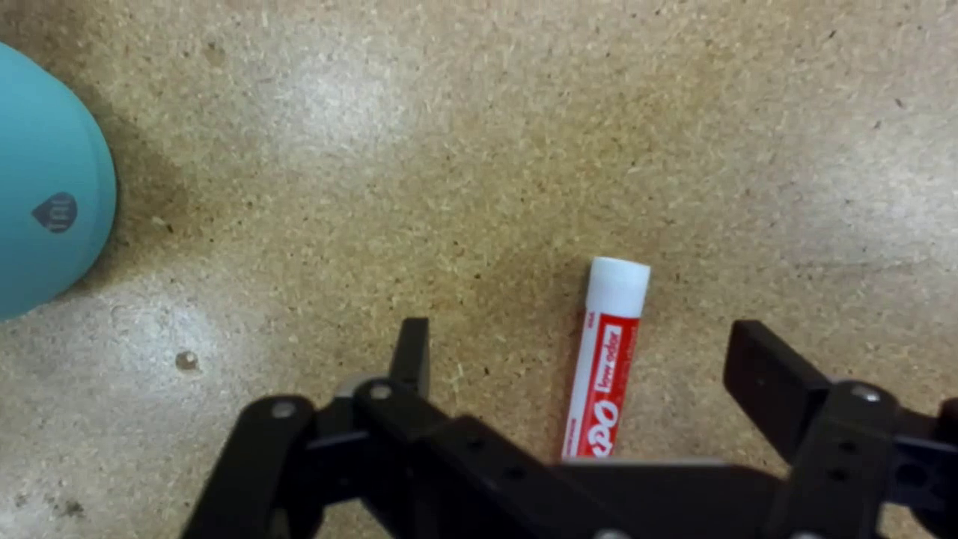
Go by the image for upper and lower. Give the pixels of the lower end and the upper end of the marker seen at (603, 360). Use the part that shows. (582, 463) and (623, 260)
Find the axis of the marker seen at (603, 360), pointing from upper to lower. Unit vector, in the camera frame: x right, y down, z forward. (-0.18, 0.98, 0.07)
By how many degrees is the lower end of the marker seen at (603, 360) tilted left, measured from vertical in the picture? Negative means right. 11
